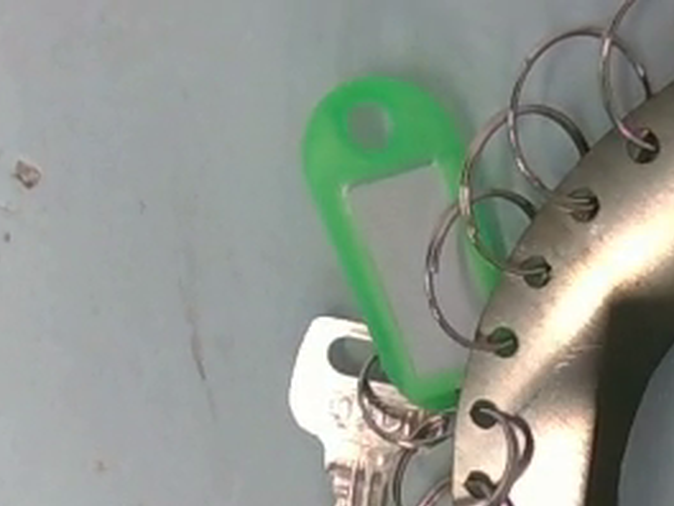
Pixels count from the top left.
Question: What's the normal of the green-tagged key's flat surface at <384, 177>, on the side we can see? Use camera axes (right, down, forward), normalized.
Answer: [-0.26, 0.15, -0.95]

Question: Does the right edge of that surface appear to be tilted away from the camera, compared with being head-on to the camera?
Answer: No.

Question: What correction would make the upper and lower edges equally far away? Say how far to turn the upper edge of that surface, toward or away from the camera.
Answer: Turn it 5 deg away from the camera.

